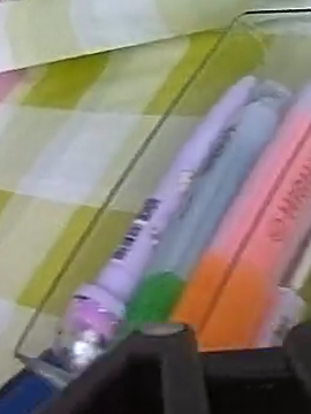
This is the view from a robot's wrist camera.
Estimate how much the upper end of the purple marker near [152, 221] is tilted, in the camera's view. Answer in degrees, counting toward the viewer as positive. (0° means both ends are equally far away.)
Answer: -28
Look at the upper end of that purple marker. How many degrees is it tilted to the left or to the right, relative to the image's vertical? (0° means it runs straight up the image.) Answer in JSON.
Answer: {"direction": "right", "degrees": 32}
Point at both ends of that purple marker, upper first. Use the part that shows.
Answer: [251, 74] and [63, 373]
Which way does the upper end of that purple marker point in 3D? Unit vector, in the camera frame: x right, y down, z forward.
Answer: x=0.51, y=-0.72, z=0.46
